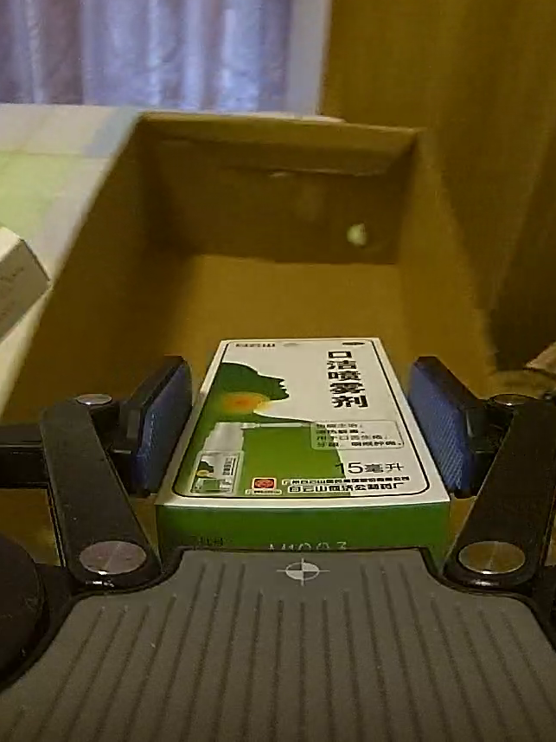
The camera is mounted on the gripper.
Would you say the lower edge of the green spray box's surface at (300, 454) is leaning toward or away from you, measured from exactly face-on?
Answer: toward
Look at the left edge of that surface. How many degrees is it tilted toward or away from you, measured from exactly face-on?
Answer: 1° away
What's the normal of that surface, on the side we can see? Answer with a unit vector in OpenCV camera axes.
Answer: (-0.03, -0.88, -0.47)
